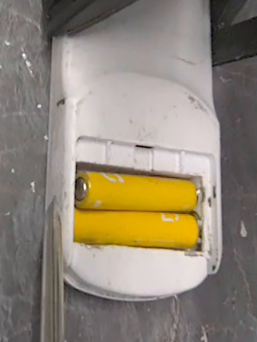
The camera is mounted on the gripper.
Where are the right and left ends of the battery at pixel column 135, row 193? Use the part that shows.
column 198, row 197 and column 74, row 190
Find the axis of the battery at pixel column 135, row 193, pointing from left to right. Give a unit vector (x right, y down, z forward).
[0.91, 0.05, 0.41]
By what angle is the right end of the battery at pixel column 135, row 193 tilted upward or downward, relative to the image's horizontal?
down by 3 degrees
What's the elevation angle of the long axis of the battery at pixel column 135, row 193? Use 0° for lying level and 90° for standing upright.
10 degrees
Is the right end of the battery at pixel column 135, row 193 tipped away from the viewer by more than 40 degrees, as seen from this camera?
no
